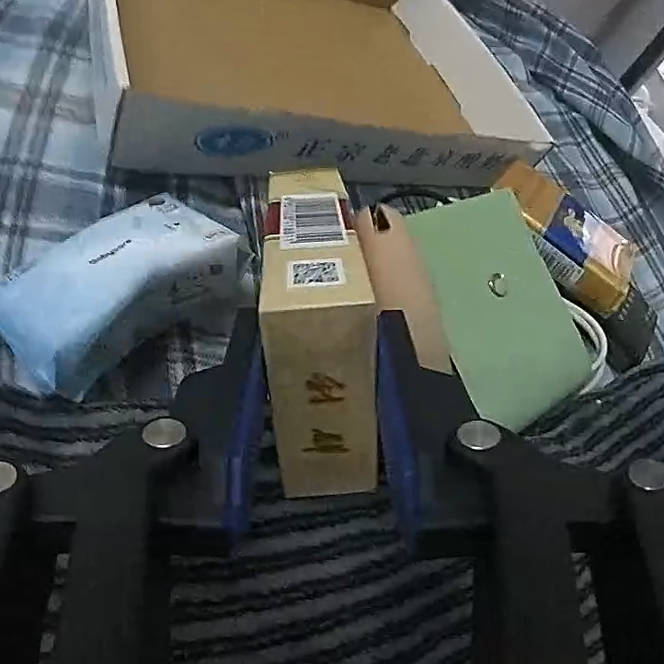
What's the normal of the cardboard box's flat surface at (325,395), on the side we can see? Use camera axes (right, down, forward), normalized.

[0.09, 0.55, -0.83]

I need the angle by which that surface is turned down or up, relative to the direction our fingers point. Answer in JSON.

{"direction": "down", "degrees": 3}

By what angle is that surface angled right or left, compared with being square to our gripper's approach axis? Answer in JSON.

{"direction": "right", "degrees": 4}

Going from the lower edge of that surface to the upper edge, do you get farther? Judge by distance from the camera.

no

